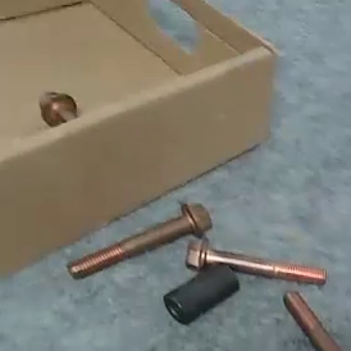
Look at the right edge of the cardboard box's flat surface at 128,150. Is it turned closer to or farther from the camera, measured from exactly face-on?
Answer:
Farther.
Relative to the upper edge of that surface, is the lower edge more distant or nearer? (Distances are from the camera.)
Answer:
More distant.
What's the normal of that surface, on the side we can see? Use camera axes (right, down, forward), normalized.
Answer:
[0.61, 0.56, -0.57]
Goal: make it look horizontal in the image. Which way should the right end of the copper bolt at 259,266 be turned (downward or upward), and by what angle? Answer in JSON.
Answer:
{"turn": "up", "degrees": 11}
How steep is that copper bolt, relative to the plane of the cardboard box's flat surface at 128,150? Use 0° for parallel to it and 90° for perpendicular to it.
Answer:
49 degrees.
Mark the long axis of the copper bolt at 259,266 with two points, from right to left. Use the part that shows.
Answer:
326,279 and 187,252
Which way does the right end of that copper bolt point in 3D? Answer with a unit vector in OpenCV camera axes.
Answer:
[0.98, 0.20, -0.08]
